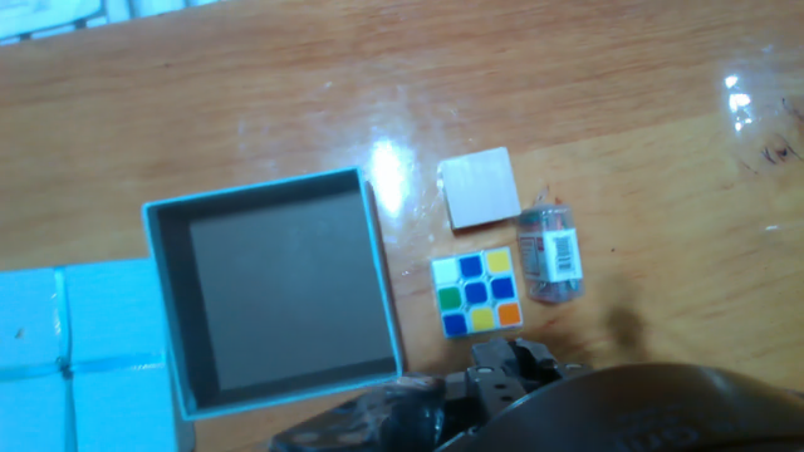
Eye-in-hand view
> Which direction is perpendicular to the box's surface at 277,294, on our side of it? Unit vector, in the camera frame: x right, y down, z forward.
x=-0.01, y=-0.03, z=-1.00
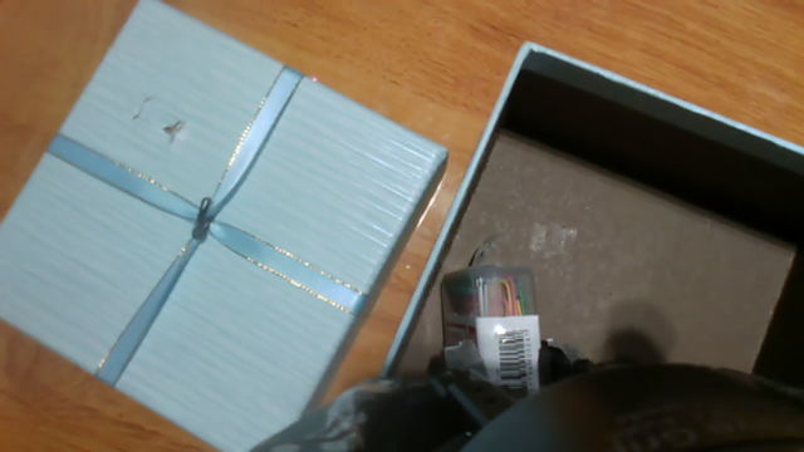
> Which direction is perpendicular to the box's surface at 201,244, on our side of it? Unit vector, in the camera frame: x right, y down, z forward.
x=-0.05, y=-0.14, z=-0.99
